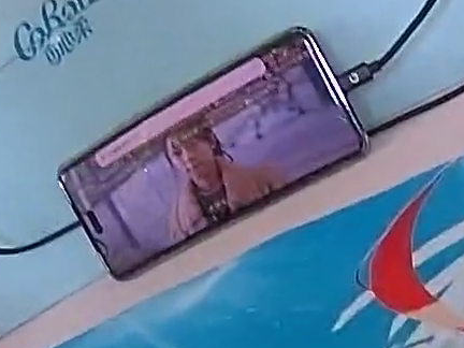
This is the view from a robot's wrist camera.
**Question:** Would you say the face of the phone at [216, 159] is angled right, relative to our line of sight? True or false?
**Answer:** False

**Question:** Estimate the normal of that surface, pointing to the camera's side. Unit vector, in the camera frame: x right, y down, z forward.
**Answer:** (-0.28, 0.13, -0.95)

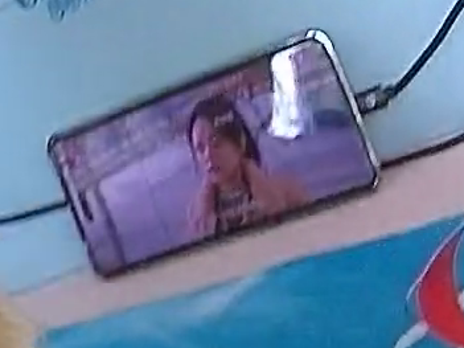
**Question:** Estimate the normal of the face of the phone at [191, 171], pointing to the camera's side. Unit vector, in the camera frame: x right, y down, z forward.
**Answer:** (-0.11, 0.03, -0.99)

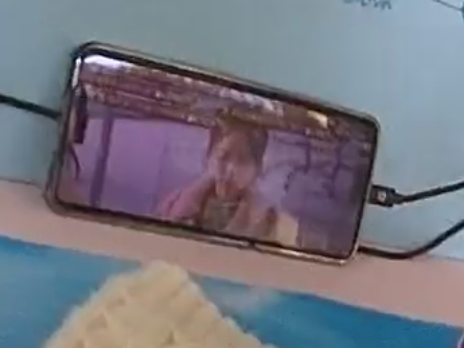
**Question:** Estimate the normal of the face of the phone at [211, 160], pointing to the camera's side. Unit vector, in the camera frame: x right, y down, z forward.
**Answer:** (0.46, 0.08, -0.89)

